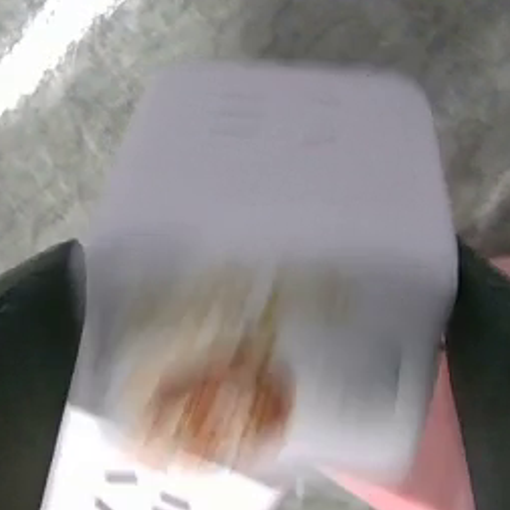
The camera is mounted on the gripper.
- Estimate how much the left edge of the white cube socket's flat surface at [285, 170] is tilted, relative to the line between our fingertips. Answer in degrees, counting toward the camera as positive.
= 4
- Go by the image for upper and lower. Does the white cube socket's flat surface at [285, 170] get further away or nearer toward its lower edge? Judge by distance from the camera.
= Nearer
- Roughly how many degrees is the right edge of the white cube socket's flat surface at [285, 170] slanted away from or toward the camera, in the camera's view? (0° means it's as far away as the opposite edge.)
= 5° away from the camera
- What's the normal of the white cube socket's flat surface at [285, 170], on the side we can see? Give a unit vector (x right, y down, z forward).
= (0.03, -0.72, -0.69)
